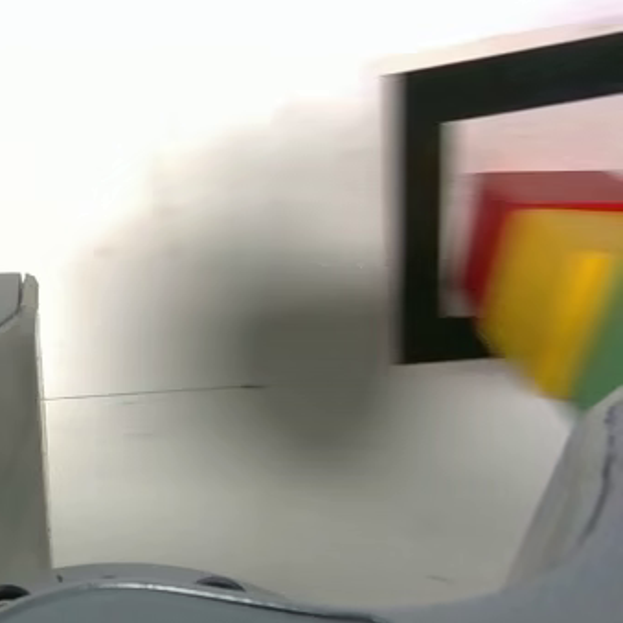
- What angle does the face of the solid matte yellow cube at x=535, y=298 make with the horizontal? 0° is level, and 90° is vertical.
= 89 deg.
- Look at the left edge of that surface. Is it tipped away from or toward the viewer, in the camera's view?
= Away.
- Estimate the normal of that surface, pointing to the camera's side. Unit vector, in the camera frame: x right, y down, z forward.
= [-0.99, -0.06, -0.13]
